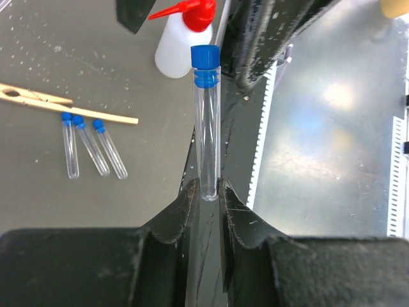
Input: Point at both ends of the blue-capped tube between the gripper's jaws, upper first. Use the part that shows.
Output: <205, 45> and <210, 201>
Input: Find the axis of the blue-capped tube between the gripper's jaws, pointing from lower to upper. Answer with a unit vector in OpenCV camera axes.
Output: (-0.04, -0.80, -0.59)
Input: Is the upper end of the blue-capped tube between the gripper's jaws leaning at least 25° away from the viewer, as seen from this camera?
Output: no
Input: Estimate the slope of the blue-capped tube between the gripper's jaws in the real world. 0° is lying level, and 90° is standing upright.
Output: 40°
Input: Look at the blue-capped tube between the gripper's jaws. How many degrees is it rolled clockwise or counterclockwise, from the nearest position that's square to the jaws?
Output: 1° CCW
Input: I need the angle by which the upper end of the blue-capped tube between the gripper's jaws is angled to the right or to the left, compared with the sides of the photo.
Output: 2° left
